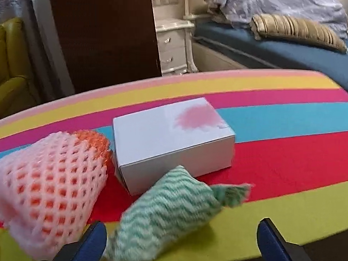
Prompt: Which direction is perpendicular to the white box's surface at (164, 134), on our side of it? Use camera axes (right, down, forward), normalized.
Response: x=-0.11, y=-0.79, z=-0.60

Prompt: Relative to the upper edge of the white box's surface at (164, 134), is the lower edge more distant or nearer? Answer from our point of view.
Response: Nearer

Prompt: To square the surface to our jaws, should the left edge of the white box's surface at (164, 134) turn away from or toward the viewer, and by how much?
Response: Turn it 5 degrees toward the viewer

